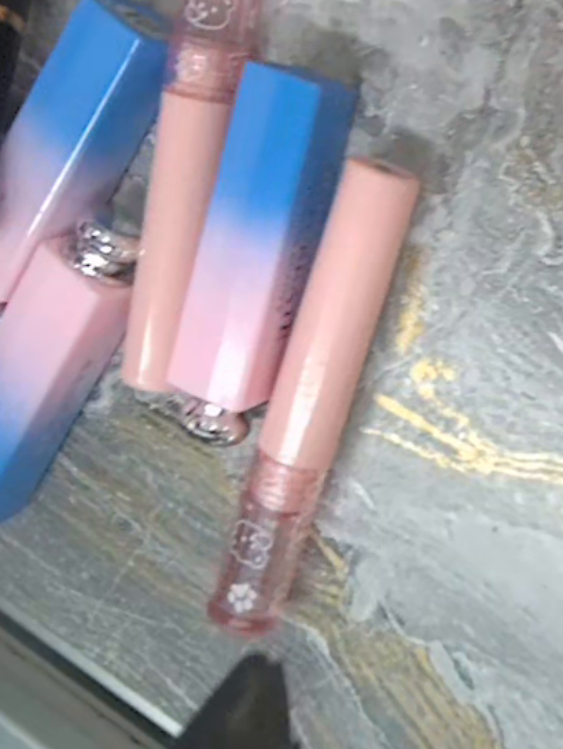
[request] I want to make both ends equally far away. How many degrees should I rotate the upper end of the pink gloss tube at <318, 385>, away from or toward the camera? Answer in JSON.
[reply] {"turn": "away", "degrees": 23}
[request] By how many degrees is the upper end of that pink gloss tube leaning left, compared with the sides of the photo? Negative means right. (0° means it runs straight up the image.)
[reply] -17
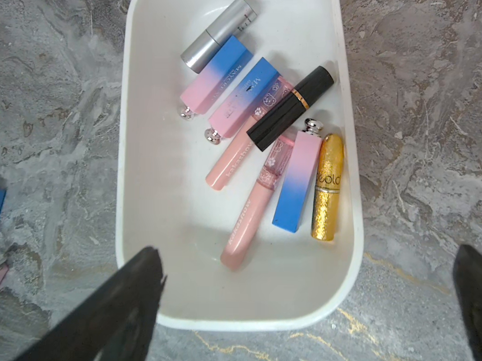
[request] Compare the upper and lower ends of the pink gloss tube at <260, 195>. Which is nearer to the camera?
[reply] The upper end.
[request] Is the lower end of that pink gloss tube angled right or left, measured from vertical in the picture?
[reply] Left.
